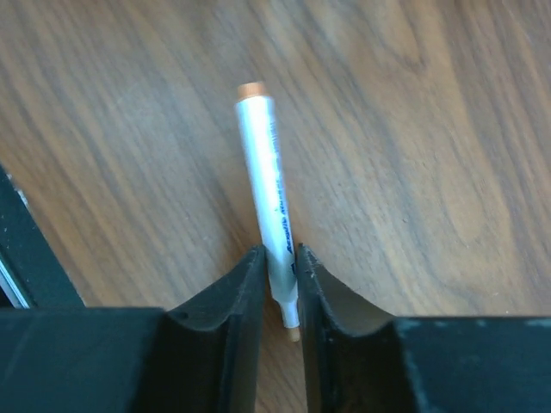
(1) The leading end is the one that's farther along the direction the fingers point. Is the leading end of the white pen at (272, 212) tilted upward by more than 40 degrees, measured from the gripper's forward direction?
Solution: Yep.
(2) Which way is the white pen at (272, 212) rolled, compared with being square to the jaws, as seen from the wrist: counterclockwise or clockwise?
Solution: Counterclockwise.
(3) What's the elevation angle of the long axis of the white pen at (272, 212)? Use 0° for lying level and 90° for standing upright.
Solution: 4 degrees.
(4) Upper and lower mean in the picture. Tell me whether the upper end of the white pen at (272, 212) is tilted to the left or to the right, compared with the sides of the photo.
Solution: To the left.
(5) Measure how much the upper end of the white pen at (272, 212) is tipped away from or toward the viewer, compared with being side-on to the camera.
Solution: 12 degrees toward the viewer.
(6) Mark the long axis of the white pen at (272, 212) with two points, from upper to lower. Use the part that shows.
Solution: (250, 83) and (294, 340)
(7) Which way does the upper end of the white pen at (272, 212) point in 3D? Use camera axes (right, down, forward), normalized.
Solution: [-0.16, -0.97, -0.17]
